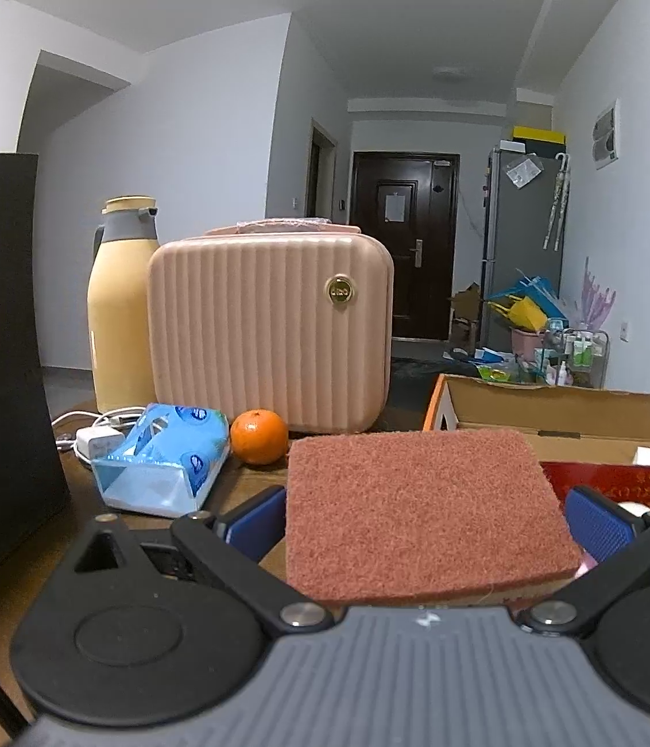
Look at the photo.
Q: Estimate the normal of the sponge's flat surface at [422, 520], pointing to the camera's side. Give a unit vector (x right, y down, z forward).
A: x=-0.02, y=-0.85, z=-0.53
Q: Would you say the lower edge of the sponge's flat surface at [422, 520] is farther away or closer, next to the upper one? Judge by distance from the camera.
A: closer
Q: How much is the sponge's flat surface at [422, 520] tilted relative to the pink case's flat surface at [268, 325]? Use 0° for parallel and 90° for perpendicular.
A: 74 degrees
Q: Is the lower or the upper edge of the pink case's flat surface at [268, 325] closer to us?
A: upper
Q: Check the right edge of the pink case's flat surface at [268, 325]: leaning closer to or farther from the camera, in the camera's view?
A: closer
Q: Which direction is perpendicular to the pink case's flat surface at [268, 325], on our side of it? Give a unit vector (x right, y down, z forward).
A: x=-0.22, y=0.27, z=-0.94
